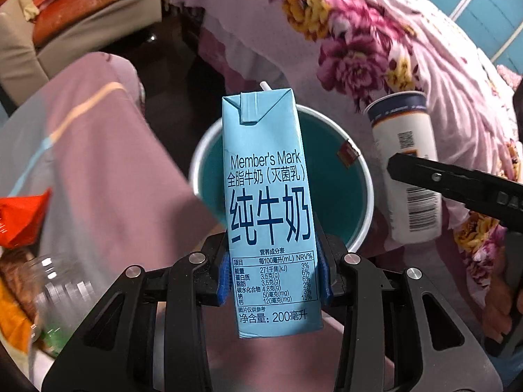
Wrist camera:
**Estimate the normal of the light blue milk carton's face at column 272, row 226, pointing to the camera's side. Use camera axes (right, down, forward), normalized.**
(-0.05, -0.15, -0.99)

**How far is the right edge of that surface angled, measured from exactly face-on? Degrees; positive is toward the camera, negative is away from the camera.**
0

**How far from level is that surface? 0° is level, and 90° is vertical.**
17 deg

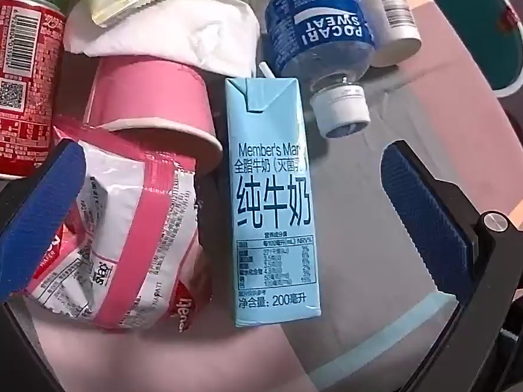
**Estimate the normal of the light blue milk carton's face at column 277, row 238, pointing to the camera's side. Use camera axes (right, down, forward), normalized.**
(0.19, -0.15, -0.97)

